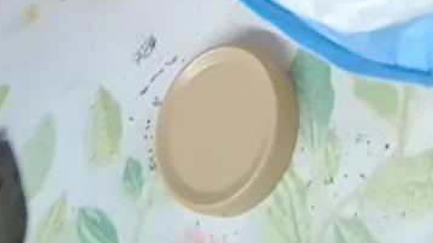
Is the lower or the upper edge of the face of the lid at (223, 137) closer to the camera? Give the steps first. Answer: Normal (right, down, forward): (-0.56, -0.14, -0.82)
Result: Lower.
